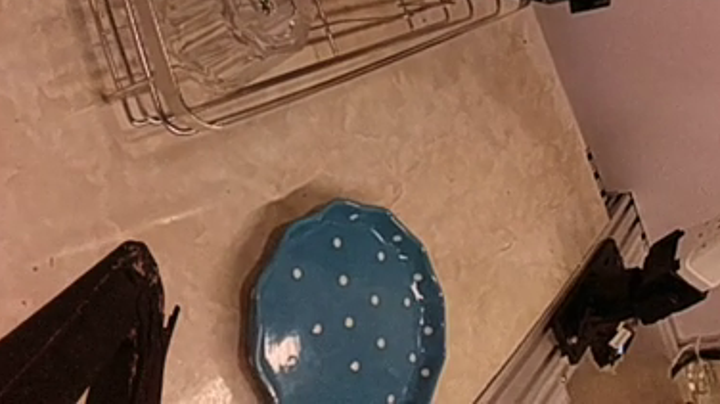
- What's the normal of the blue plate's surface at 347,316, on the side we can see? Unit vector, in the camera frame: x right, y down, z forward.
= [0.71, -0.10, -0.69]
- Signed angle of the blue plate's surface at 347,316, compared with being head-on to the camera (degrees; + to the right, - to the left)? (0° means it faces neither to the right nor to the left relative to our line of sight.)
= 44
